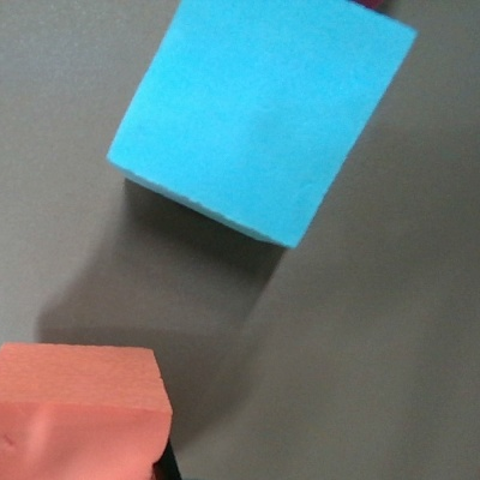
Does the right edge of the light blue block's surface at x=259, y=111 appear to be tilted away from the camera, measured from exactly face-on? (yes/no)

Yes.

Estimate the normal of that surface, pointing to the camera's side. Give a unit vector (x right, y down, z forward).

[0.18, 0.05, -0.98]

